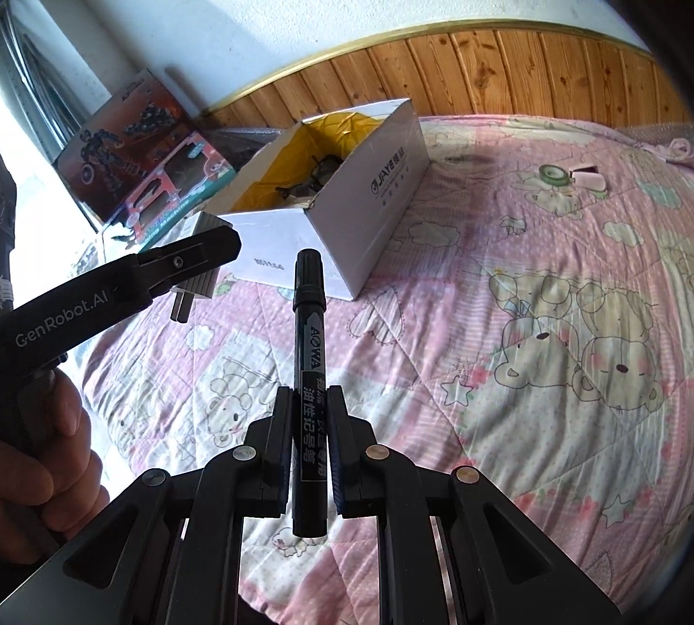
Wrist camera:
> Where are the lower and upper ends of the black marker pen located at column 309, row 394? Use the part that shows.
column 309, row 537 and column 309, row 249
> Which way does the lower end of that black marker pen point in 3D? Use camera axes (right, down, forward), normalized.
[0.07, 0.85, -0.51]
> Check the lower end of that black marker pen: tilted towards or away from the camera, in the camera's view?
Towards the camera.
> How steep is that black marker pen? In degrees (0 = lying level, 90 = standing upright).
9 degrees.
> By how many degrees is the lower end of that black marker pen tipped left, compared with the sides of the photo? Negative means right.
0
